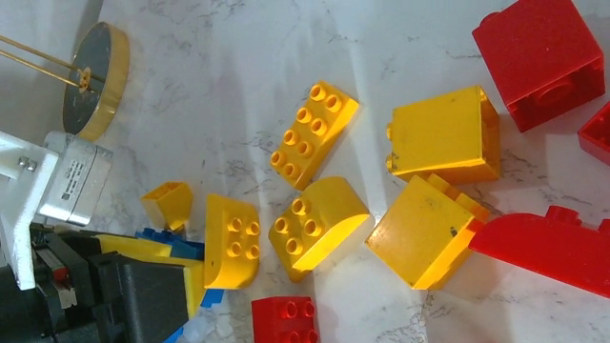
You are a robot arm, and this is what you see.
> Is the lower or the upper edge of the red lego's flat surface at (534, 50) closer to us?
the lower edge
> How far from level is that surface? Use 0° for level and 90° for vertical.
1 degree
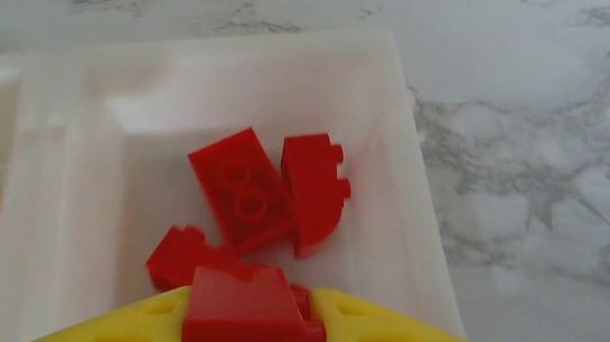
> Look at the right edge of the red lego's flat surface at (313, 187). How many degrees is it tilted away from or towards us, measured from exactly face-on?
away from us by 7 degrees
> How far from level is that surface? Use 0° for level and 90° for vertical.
2 degrees
